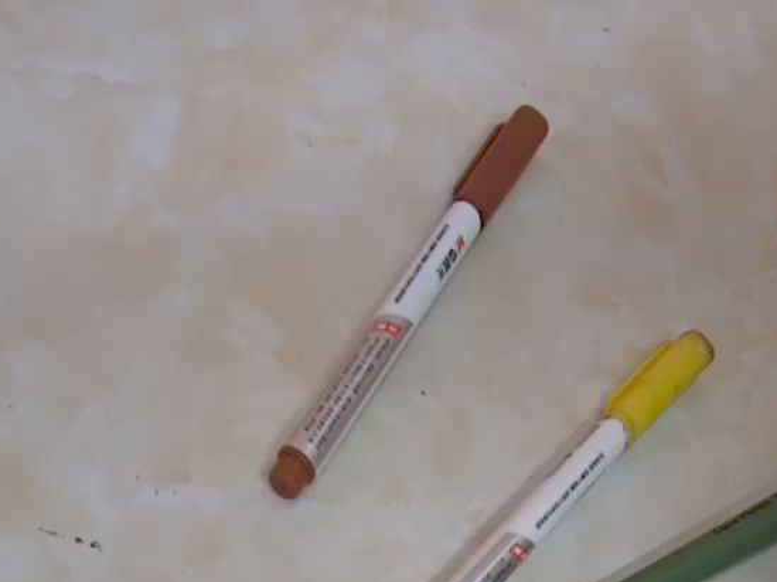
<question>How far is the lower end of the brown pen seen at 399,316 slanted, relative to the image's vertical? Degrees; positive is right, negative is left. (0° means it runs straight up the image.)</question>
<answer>-34</answer>
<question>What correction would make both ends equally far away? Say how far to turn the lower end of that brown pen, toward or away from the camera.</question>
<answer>turn it 43 degrees away from the camera</answer>
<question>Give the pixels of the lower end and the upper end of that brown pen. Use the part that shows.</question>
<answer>280,494 and 537,110</answer>
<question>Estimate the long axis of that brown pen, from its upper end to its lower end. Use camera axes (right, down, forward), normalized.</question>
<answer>[-0.48, 0.57, -0.67]</answer>
